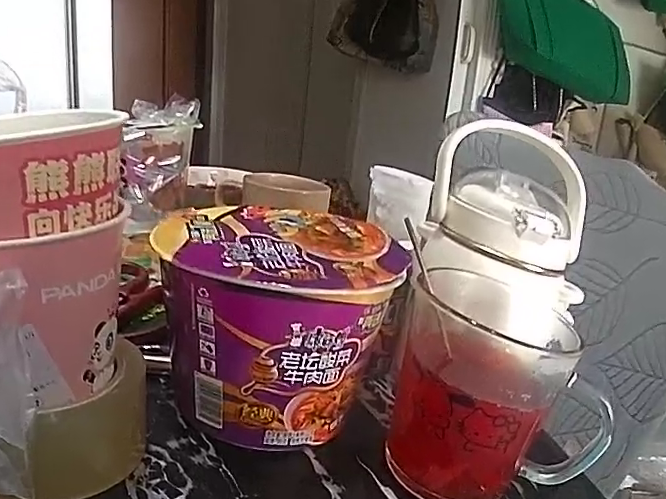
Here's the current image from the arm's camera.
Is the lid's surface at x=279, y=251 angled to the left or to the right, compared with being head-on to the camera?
To the right.

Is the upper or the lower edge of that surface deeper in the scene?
The upper edge.

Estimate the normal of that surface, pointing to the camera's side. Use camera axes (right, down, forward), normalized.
x=0.13, y=-0.94, z=-0.32

